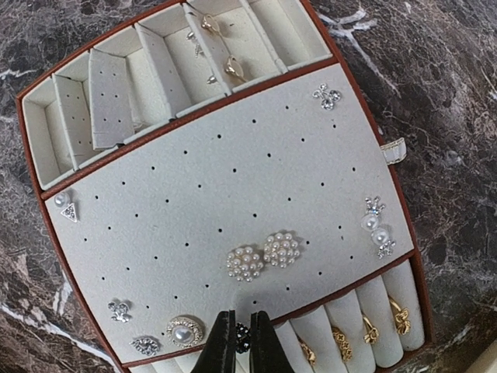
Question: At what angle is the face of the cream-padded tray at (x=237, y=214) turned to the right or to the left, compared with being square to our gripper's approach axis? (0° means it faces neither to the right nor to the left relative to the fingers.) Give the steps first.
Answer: Normal (right, down, forward): (0.00, 0.00, -1.00)
Fingers: (-0.02, -0.43, 0.90)
Result: 1 degree left

